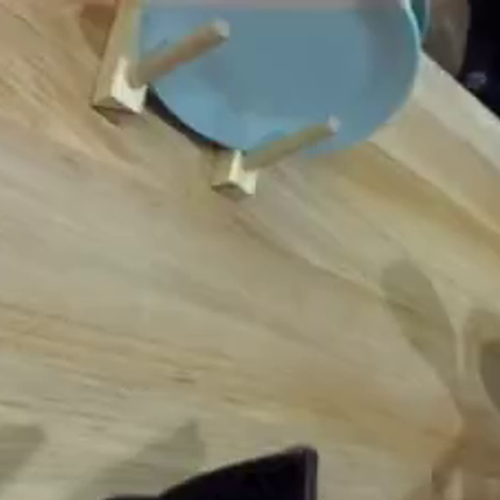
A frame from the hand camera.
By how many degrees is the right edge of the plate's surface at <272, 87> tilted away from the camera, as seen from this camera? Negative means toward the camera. -5
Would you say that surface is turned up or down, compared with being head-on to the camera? down
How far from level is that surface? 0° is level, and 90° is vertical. 82 degrees
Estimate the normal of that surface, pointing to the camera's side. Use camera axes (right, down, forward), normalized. x=-0.06, y=0.86, z=-0.50
